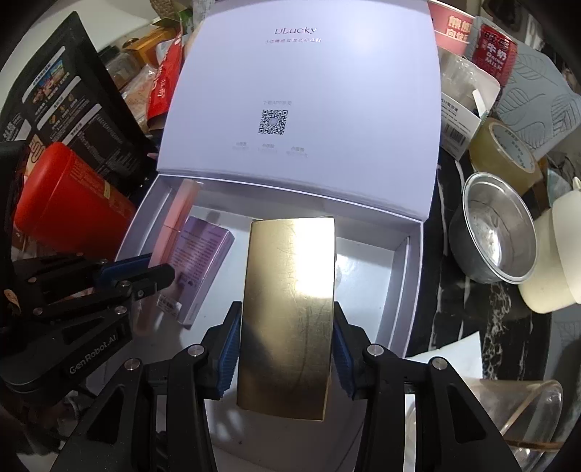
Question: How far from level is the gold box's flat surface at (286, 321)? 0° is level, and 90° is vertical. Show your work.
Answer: Normal (right, down, forward): x=-0.16, y=-0.35, z=-0.92
Up: x=-0.12, y=-0.39, z=-0.91
Result: 3 degrees

